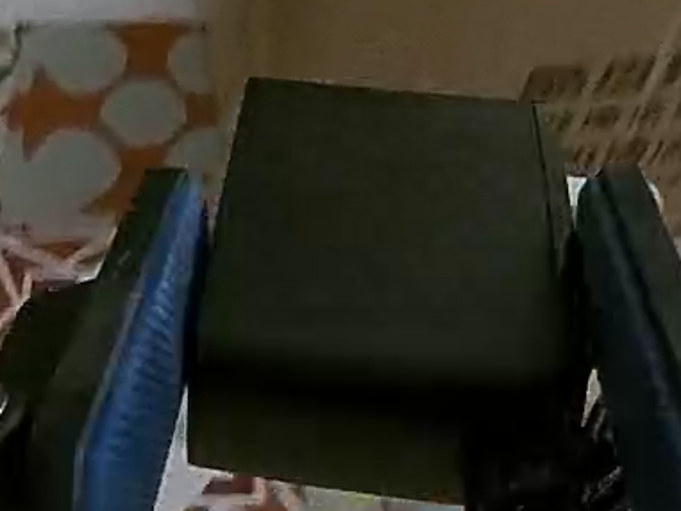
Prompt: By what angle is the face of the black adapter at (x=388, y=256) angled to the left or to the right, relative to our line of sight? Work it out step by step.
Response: Normal (right, down, forward): [0.02, -0.54, -0.84]
Result: To the right by 4°

